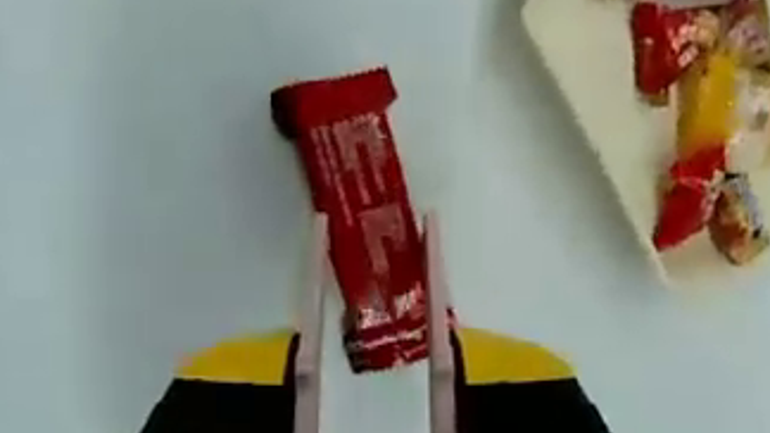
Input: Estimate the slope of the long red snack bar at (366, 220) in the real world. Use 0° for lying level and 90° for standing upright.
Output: 8°
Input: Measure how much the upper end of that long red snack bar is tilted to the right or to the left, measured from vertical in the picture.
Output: left by 13°
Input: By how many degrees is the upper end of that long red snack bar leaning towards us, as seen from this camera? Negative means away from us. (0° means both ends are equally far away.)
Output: 6
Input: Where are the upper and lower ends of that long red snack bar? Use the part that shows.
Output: (333, 75) and (402, 363)
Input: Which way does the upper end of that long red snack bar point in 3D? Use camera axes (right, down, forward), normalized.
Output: x=-0.23, y=-0.97, z=-0.10
